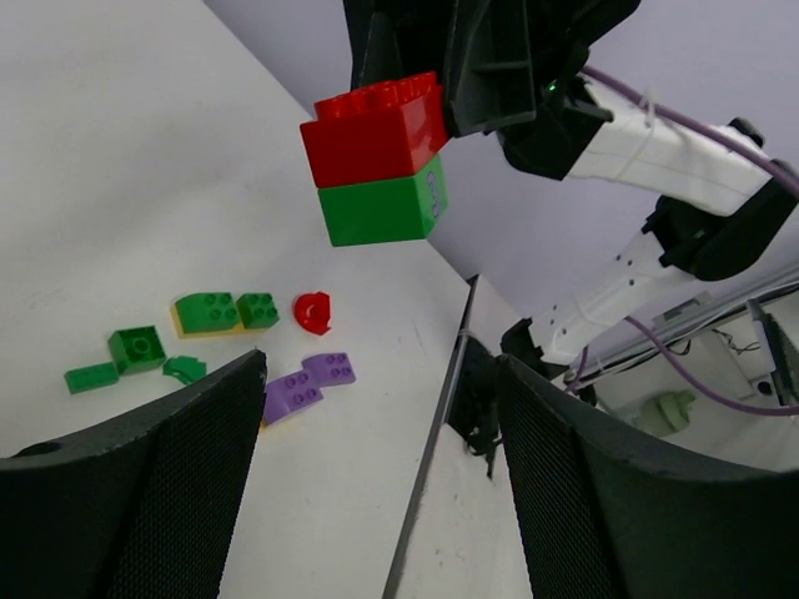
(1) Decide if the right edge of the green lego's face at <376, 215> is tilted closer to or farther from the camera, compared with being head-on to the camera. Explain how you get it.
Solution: Normal (right, down, forward): x=-0.24, y=0.43, z=-0.87
Result: Closer
